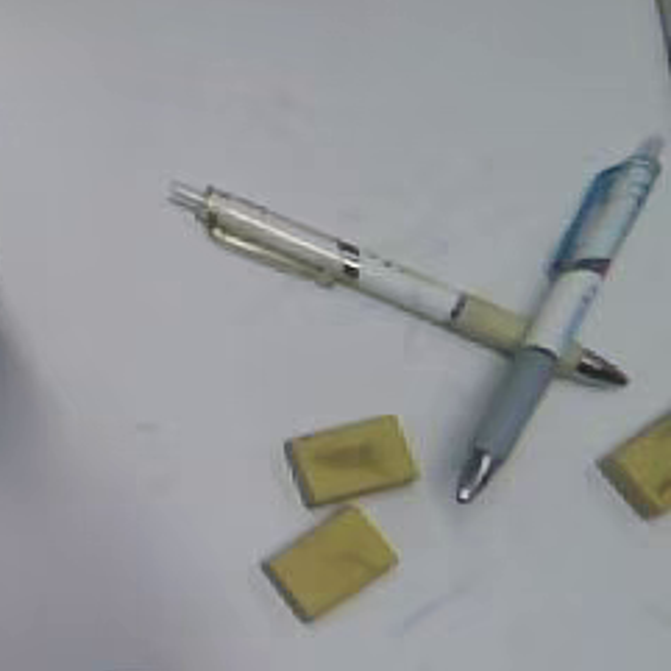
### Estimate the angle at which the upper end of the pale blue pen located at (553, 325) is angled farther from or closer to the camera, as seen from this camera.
farther from the camera by 35 deg

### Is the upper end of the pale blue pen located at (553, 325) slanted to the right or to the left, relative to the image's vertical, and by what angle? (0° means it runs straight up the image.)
to the right by 26 deg

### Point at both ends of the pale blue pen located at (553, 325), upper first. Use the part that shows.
(647, 134) and (464, 504)

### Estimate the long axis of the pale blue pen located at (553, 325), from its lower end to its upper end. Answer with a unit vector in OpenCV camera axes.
x=0.38, y=-0.76, z=0.52

